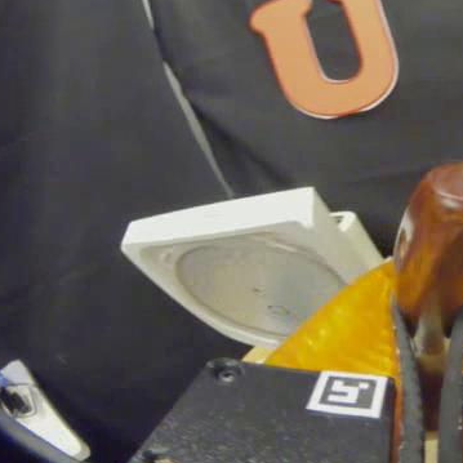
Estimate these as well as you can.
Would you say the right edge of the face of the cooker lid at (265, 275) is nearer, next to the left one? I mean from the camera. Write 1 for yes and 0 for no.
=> 1
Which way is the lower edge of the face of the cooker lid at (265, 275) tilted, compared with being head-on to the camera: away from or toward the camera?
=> Away from the camera
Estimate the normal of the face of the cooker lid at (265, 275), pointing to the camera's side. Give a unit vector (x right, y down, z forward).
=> x=-0.32, y=0.73, z=-0.60
